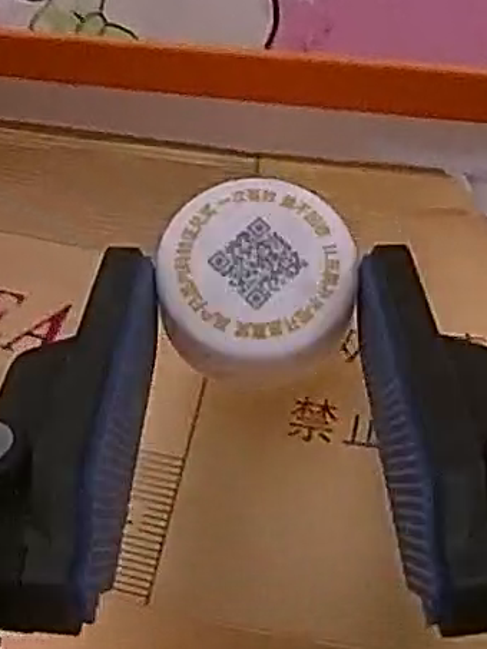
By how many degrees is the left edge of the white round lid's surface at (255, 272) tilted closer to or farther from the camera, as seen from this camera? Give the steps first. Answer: Normal (right, down, forward): x=-0.04, y=-0.34, z=-0.94
Result: 1° farther from the camera.
